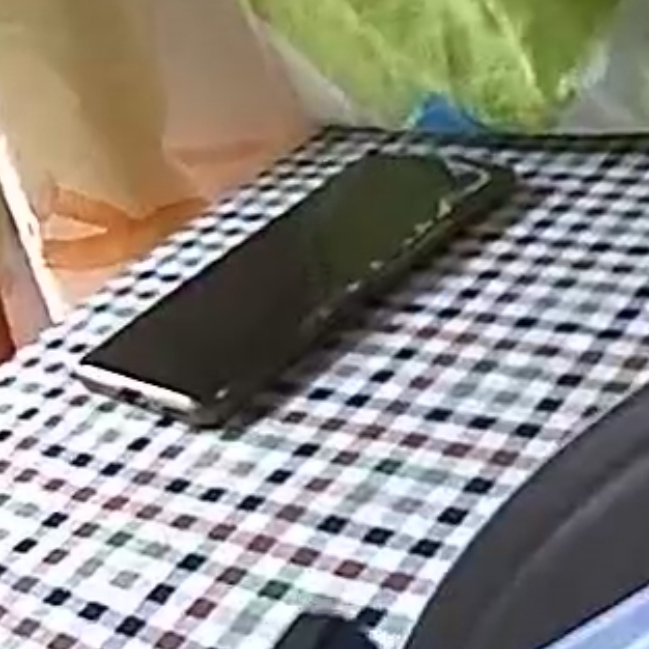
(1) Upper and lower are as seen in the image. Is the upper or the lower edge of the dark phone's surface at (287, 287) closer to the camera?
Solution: the lower edge
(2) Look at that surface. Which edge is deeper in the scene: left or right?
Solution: the left edge
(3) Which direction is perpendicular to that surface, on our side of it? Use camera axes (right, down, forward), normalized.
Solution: x=-0.29, y=-0.84, z=-0.47
